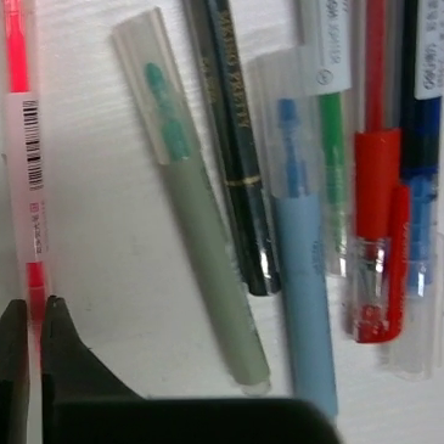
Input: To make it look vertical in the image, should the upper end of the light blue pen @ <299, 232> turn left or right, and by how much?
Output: turn it 5 degrees right
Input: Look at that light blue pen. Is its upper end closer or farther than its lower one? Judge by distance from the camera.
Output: closer
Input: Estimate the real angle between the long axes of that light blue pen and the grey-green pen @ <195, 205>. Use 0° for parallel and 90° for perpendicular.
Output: 8 degrees
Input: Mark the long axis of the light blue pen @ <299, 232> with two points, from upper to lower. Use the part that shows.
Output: <281, 50> and <315, 416>
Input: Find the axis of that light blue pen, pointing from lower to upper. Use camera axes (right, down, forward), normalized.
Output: (-0.14, -0.94, -0.31)
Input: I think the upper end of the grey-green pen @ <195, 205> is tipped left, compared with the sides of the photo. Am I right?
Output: yes
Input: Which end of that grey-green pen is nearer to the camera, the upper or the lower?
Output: upper
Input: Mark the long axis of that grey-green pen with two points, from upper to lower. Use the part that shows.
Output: <135, 16> and <253, 395>
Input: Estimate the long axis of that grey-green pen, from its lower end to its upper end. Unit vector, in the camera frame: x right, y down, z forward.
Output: (-0.27, -0.91, -0.31)
